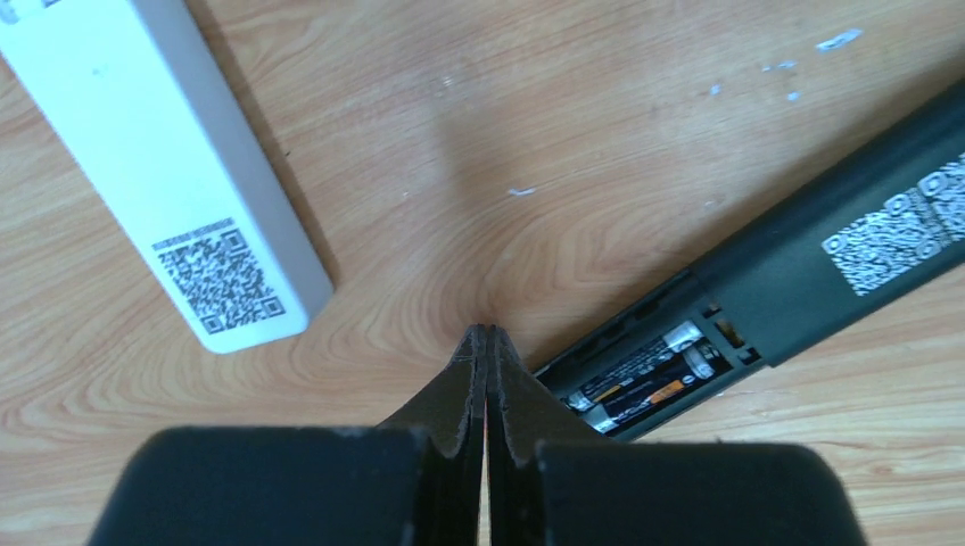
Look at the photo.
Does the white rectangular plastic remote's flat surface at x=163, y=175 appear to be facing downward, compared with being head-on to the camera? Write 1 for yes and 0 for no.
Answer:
1
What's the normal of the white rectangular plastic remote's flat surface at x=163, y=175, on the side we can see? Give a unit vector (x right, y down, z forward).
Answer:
x=-0.06, y=0.41, z=-0.91
